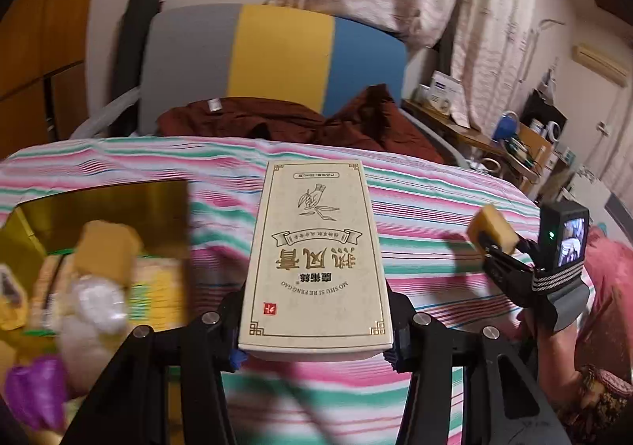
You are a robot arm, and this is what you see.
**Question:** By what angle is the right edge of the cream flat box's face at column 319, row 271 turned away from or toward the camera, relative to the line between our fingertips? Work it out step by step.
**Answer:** Normal (right, down, forward): [-0.02, -0.62, -0.79]
Line between the fingertips: [1.00, 0.01, 0.02]
Result: toward by 2°

